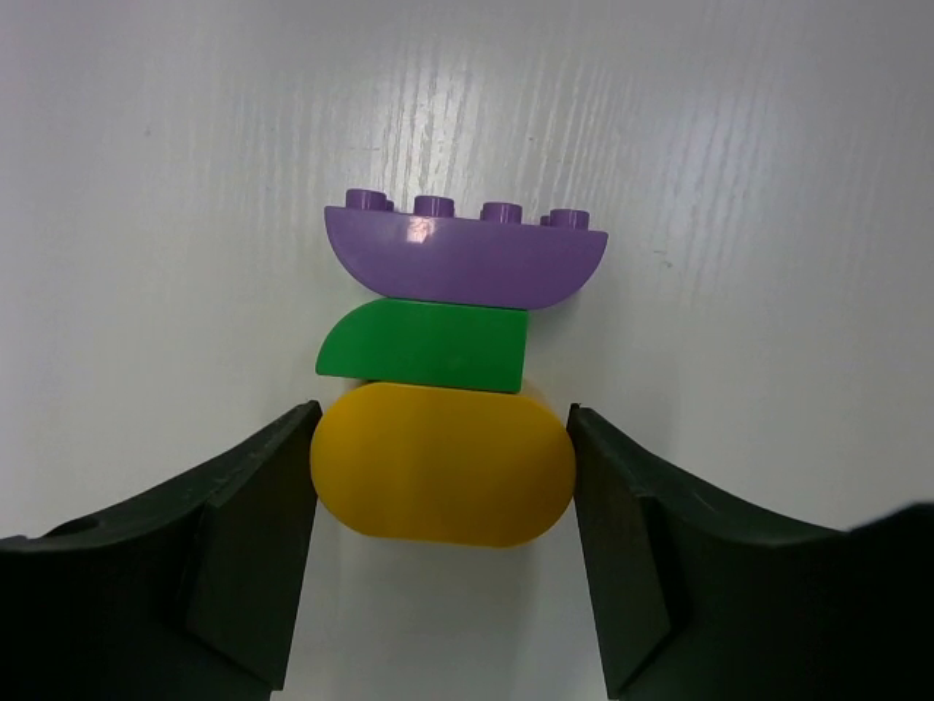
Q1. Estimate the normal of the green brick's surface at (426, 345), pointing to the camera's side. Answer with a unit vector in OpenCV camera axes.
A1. x=0.02, y=0.16, z=-0.99

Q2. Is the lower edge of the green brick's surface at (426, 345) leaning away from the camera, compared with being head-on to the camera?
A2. yes

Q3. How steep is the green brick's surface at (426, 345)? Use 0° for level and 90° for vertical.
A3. 2°

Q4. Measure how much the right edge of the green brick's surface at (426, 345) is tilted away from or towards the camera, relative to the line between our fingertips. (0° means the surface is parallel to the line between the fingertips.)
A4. 1° away

